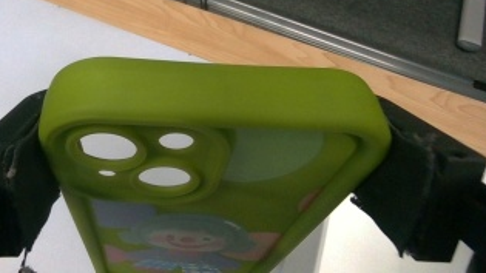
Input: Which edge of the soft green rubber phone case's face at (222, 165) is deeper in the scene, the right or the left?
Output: Right
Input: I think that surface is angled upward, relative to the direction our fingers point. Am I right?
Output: No
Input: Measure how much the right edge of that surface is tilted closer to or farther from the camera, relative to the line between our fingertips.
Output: 1 deg closer
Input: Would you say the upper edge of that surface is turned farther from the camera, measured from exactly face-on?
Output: No
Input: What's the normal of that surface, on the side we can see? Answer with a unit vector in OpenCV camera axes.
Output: (0.12, 0.80, -0.58)
